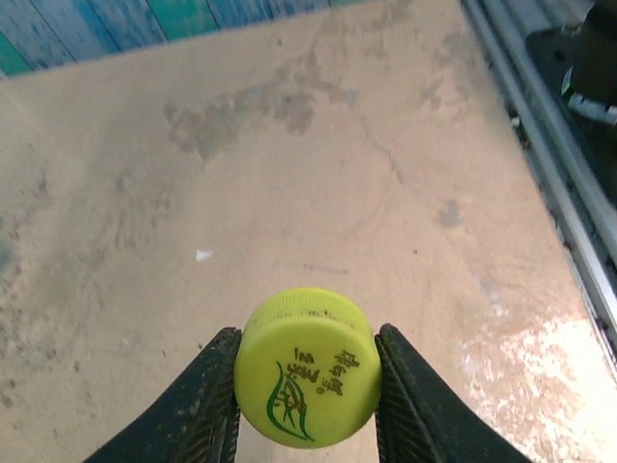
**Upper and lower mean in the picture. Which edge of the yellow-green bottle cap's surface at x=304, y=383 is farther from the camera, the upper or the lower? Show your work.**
Normal (right, down, forward): [-0.01, 0.25, -0.97]
Result: Lower

